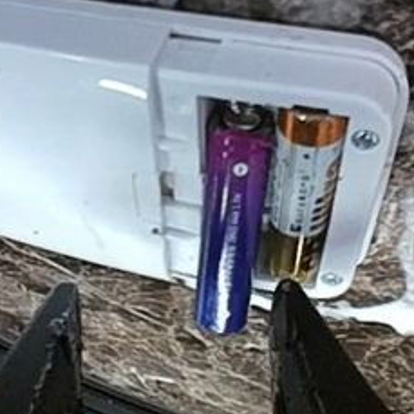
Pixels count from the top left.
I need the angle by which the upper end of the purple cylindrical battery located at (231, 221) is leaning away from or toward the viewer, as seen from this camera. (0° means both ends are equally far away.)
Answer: Toward the viewer by 40°.
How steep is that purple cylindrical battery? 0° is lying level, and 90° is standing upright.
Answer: 14°.
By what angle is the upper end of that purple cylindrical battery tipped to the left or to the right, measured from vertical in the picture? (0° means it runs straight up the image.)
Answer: To the right by 6°.
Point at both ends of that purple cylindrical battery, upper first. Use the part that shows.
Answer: (242, 108) and (219, 333)
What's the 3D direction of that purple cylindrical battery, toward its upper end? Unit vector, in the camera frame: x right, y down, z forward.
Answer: [0.05, -0.79, -0.61]
